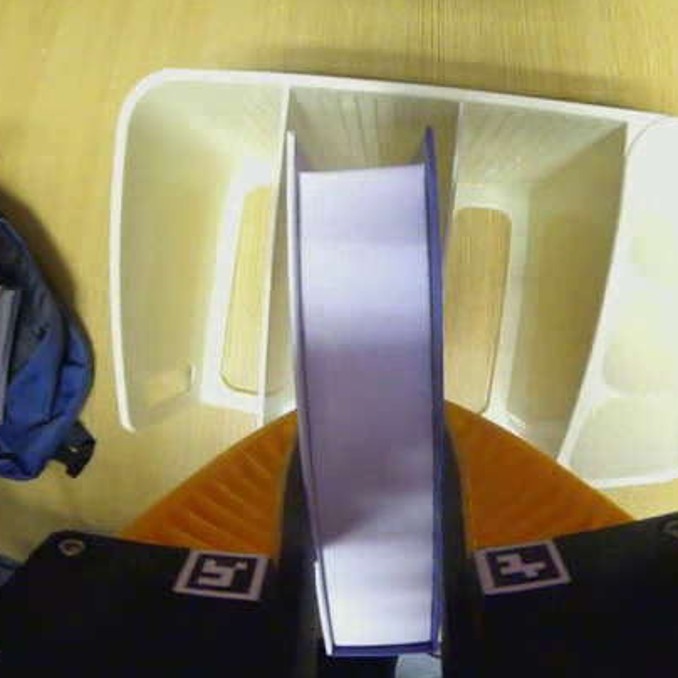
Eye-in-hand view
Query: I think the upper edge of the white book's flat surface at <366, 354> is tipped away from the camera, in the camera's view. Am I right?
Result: No
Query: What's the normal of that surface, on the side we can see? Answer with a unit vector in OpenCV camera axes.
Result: (-0.03, 0.18, -0.98)
